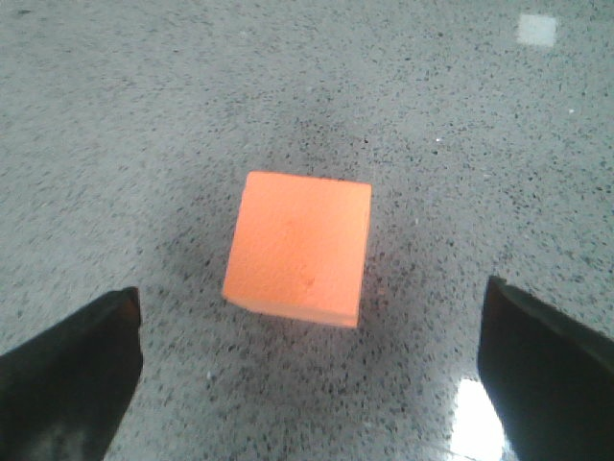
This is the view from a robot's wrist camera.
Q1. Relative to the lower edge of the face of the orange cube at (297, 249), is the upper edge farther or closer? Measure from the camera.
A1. Farther

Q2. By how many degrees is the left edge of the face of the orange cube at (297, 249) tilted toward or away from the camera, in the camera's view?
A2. 7° away

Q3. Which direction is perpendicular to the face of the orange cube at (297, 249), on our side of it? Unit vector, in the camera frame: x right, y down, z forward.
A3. x=-0.11, y=-0.28, z=-0.95

